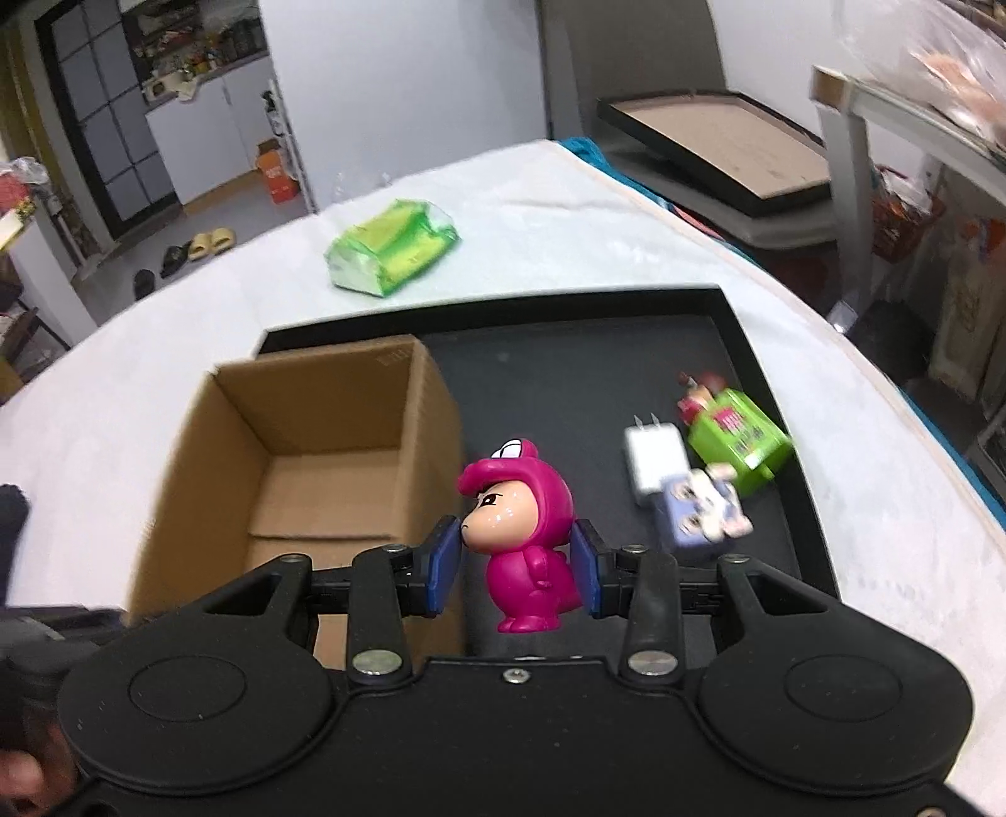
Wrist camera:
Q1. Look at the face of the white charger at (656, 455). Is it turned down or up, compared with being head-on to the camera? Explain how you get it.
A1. Normal (right, down, forward): x=-0.08, y=-0.63, z=-0.77
Result: Up

